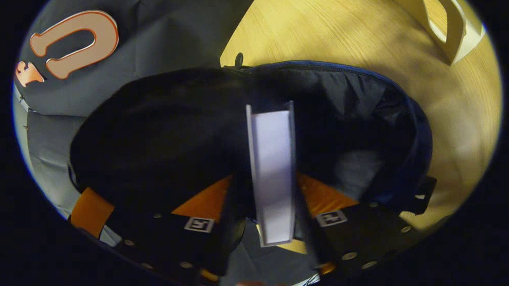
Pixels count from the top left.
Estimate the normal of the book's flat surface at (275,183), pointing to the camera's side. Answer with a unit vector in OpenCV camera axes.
x=0.03, y=0.18, z=-0.98
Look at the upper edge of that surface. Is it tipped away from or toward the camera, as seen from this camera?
toward
